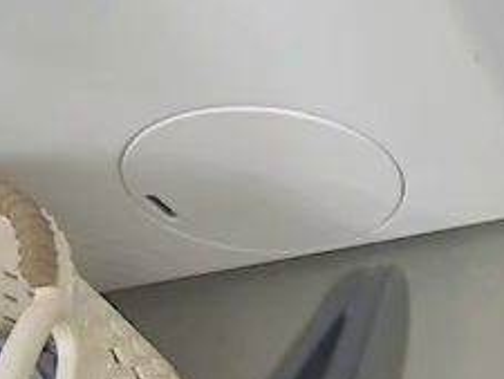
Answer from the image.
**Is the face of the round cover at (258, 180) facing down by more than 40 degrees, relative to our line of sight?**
Yes

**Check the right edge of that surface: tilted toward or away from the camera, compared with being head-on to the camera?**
Toward the camera

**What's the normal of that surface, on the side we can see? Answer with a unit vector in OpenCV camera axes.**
[-0.10, 0.85, -0.51]

